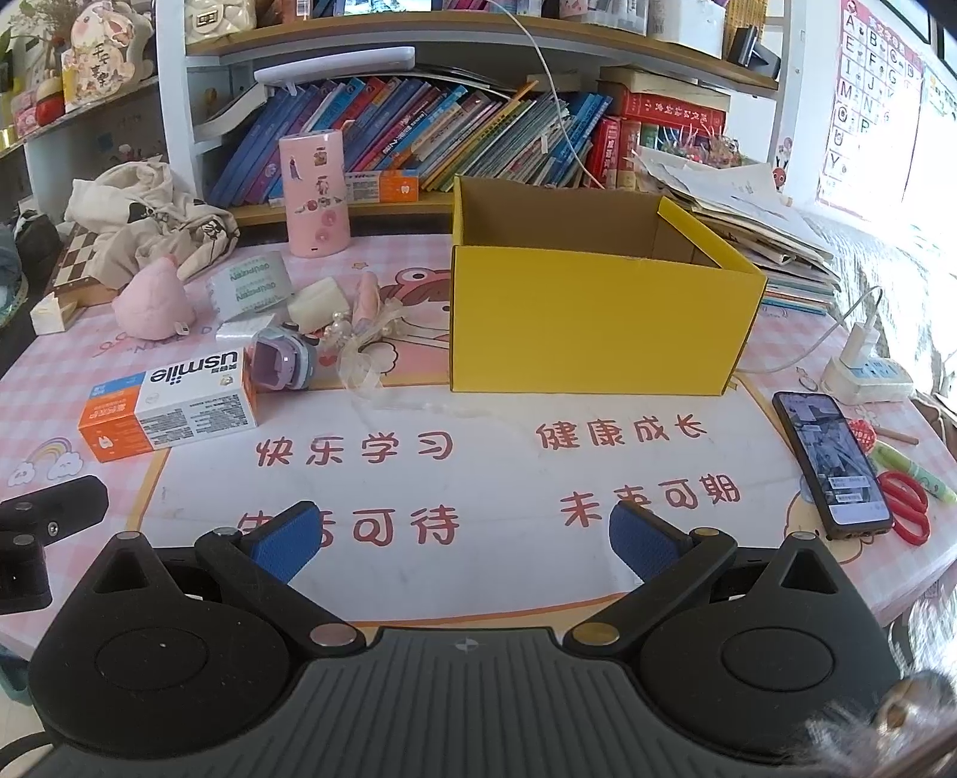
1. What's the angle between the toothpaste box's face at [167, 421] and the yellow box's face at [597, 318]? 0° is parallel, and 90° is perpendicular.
20 degrees
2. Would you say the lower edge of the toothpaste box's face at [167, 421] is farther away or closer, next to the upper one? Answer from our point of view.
farther away
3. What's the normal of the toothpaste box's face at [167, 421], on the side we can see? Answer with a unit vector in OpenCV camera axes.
(0.38, 0.60, -0.70)
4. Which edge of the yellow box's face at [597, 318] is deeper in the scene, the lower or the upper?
lower
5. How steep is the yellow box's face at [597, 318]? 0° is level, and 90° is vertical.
89 degrees
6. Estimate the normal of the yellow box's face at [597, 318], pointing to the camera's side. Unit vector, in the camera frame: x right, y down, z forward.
(0.05, 0.65, -0.76)
